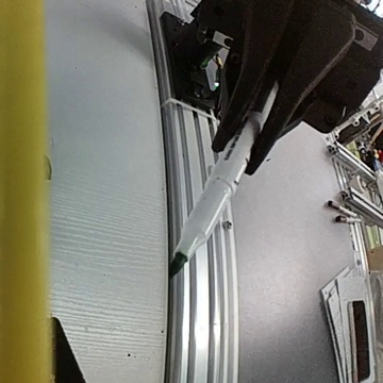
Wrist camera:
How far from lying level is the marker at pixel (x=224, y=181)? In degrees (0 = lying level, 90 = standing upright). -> 11°
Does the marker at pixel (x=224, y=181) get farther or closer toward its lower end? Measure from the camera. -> Closer
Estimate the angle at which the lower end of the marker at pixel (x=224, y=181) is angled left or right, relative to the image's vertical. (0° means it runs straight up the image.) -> 28° left
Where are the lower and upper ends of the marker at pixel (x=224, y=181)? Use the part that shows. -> (x=169, y=276) and (x=270, y=81)
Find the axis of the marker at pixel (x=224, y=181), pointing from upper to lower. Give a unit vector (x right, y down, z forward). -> x=-0.44, y=0.70, z=-0.57
